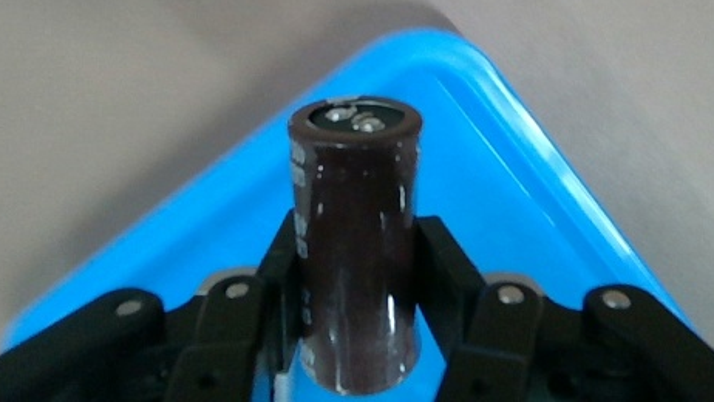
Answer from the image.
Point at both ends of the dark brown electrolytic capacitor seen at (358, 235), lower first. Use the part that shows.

(364, 394) and (354, 97)

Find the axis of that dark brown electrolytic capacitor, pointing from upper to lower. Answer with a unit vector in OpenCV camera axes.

(0.04, 0.91, 0.42)

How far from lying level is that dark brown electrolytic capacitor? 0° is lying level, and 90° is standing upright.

2 degrees

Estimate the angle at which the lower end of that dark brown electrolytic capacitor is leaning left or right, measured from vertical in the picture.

2 degrees right

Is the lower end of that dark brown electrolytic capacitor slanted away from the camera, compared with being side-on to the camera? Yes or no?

yes

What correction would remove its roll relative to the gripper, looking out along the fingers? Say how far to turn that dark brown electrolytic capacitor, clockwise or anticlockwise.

0 degrees

